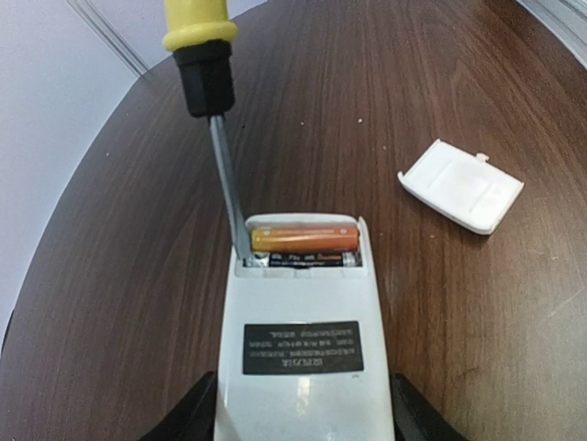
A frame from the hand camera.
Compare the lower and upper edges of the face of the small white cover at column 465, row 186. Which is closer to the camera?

the lower edge

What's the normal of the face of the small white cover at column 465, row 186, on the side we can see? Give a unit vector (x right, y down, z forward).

[-0.40, -0.55, -0.74]

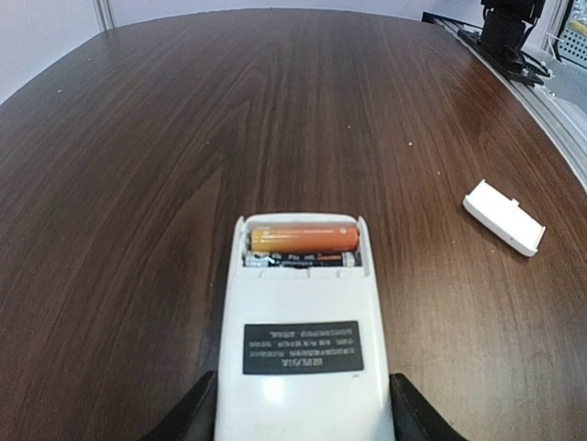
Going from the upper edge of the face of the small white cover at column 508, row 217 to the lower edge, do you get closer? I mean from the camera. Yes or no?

yes

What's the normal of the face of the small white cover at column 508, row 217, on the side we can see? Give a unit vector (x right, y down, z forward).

[0.04, -0.67, -0.74]

